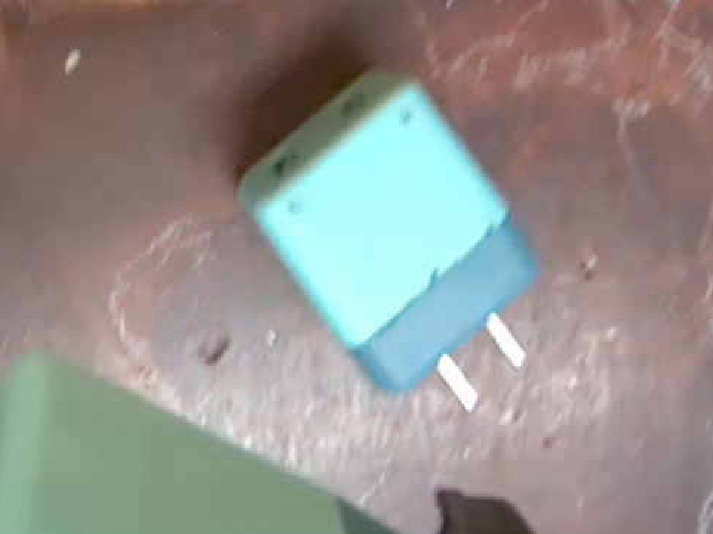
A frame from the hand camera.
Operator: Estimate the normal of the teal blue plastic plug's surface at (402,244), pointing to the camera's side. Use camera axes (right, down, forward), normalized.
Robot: x=0.29, y=0.25, z=-0.93
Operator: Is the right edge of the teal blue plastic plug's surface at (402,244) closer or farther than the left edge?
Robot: Farther
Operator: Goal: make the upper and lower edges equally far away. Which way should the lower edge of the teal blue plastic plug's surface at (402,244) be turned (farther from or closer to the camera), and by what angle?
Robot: Turn it closer to the camera by 14 degrees
